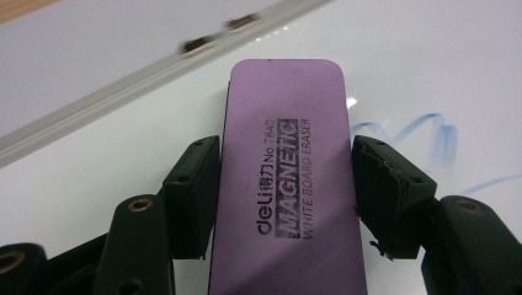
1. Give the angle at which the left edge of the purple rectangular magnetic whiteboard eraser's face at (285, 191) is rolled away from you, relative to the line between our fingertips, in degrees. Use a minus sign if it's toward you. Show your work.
Normal (right, down, forward): (-0.03, -0.41, -0.91)
Line between the fingertips: (1.00, 0.00, 0.00)
Result: 2
